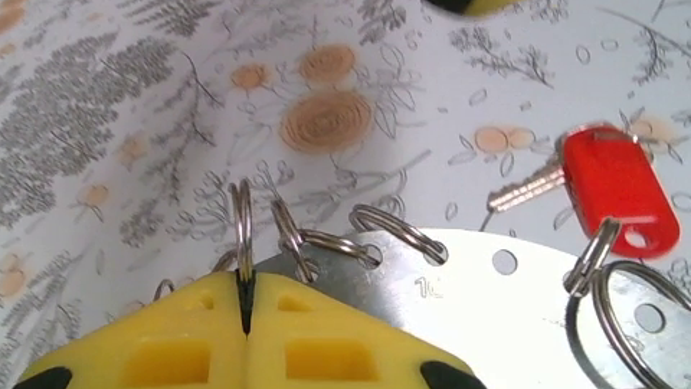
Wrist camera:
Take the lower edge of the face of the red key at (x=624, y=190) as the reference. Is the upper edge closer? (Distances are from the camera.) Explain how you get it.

Normal (right, down, forward): x=-0.17, y=-0.56, z=-0.81
Result: no

